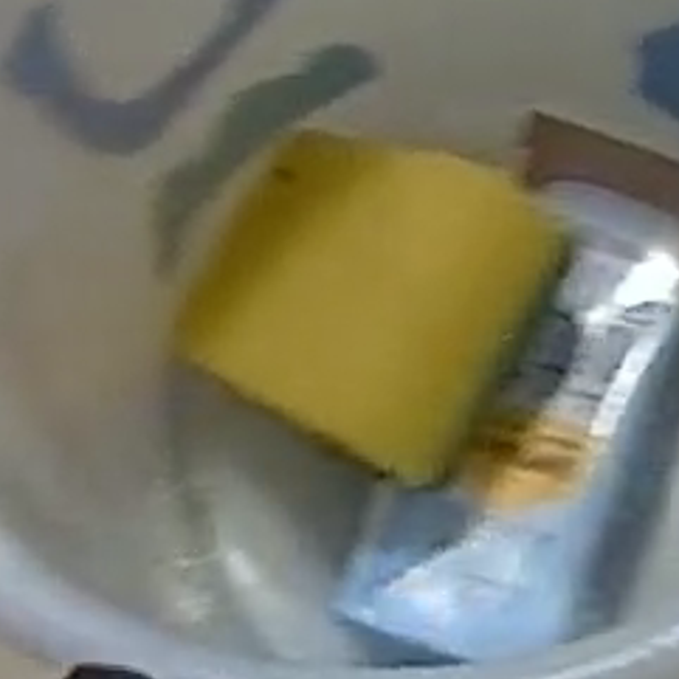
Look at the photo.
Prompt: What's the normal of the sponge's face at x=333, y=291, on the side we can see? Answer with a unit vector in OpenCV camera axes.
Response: x=-0.68, y=-0.36, z=-0.64

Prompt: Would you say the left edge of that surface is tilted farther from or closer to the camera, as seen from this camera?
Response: Farther

